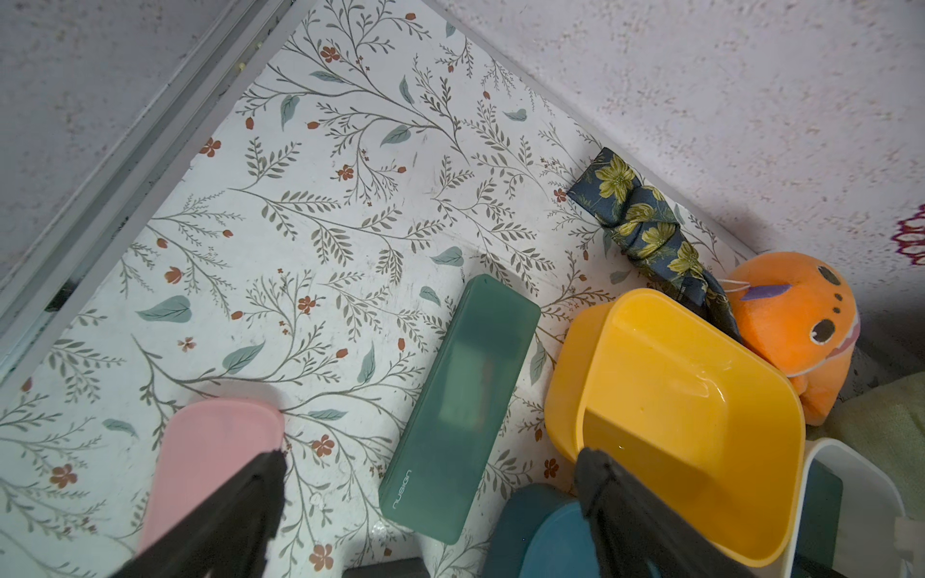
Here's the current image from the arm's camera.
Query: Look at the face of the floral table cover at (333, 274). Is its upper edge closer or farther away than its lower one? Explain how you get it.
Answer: Normal (right, down, forward): [0.33, -0.12, -0.94]
Result: Farther away
